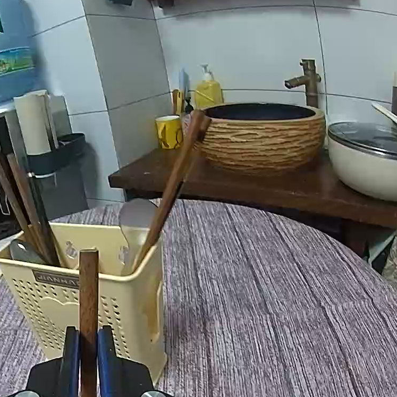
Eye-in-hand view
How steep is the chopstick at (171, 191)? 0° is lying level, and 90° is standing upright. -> 61 degrees.
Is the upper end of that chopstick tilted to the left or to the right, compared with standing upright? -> To the right.
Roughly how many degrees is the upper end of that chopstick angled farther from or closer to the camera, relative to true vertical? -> Farther from the camera by 6 degrees.
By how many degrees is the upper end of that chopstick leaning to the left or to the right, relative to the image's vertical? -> To the right by 22 degrees.
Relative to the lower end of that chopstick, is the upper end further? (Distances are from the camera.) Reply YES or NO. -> NO
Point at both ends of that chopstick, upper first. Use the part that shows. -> (202, 111) and (137, 271)
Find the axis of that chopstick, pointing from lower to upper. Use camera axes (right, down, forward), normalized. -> (0.41, -0.89, -0.22)
